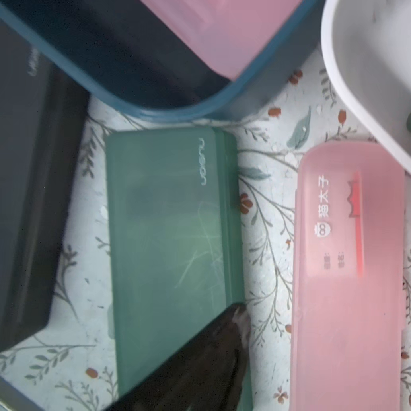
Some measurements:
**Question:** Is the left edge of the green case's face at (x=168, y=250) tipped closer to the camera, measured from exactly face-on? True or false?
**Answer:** False.

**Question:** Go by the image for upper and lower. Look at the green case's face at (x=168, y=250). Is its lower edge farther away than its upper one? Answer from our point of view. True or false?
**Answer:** True.

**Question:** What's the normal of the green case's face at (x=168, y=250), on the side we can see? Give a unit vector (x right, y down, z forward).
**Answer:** (-0.47, 0.10, -0.88)

